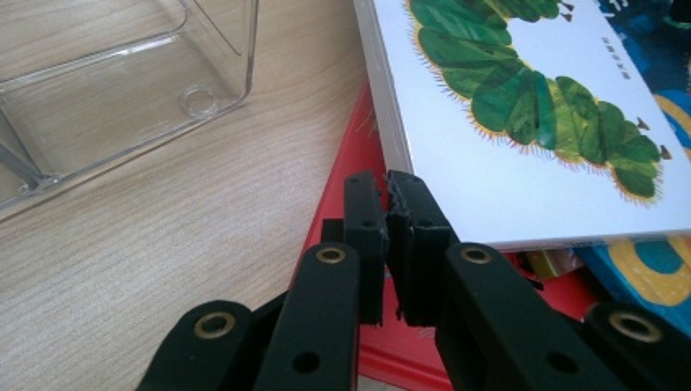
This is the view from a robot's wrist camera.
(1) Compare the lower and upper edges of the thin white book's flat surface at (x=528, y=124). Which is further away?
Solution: The upper edge.
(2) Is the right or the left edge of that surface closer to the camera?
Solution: The left edge.
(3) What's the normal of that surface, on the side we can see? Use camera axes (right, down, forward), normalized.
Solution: [0.21, -0.39, -0.90]
